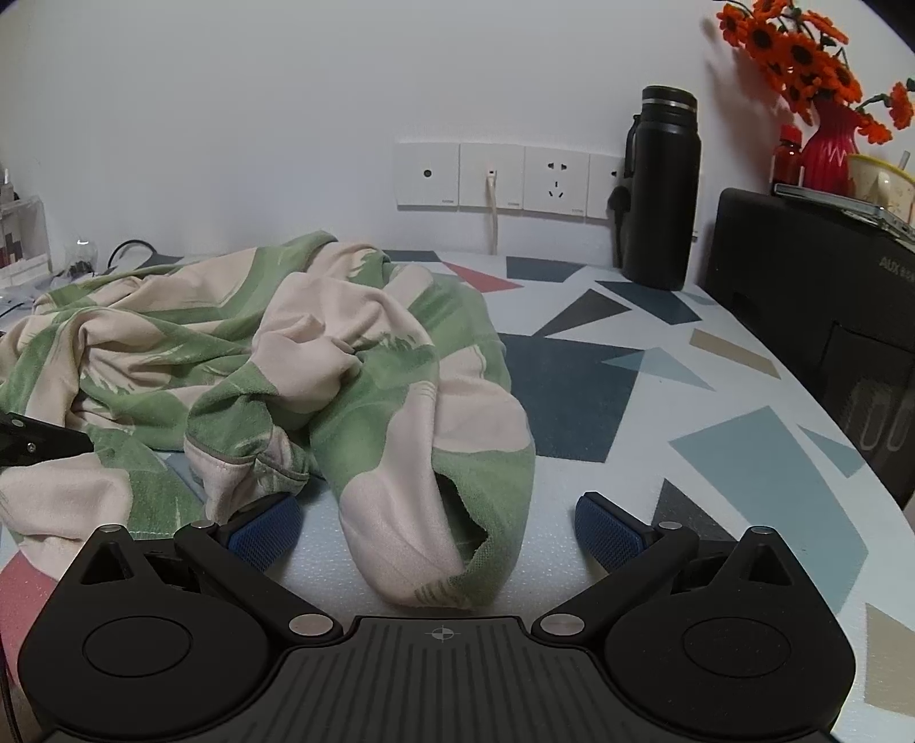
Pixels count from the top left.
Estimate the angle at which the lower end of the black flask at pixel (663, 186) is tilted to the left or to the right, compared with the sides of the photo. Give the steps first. Ends: lower (649, 286); upper (668, 87)
Result: 5 deg to the left.
